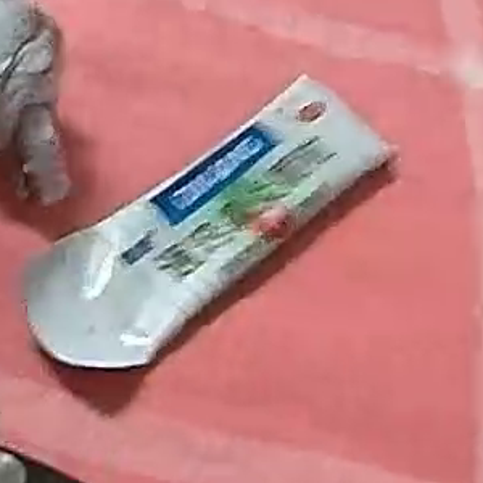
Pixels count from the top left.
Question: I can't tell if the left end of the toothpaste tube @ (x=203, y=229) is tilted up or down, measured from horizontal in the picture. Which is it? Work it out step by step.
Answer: Ends: left (x=42, y=349); right (x=356, y=100)
Result: Down

